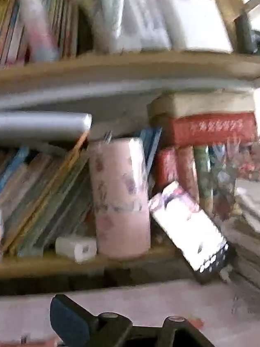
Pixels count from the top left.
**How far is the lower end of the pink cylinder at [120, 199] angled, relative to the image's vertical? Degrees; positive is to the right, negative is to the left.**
4

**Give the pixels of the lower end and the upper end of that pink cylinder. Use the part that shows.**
[122, 259] and [114, 139]

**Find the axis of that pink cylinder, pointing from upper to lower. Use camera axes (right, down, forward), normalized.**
(0.07, 1.00, 0.03)

